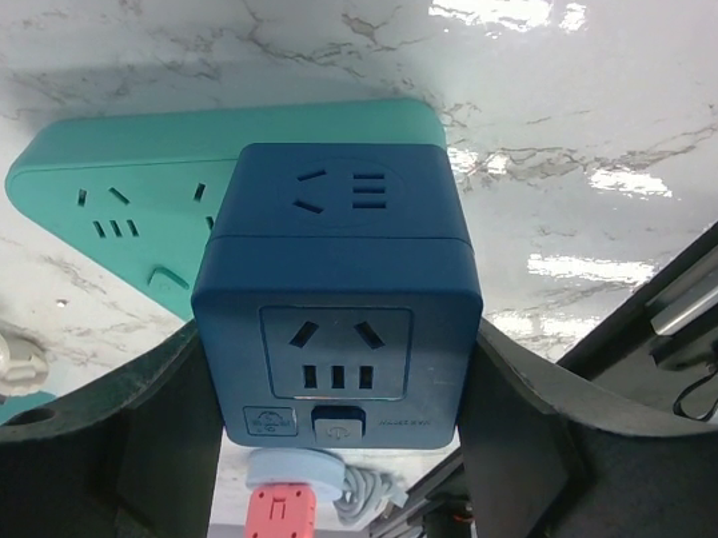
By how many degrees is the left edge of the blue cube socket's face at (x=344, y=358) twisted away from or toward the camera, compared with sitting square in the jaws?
1 degree away from the camera.
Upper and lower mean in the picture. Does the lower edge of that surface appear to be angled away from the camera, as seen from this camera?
Yes.
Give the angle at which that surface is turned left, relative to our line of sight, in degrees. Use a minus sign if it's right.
1
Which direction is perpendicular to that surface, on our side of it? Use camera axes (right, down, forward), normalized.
[0.01, 0.63, -0.78]
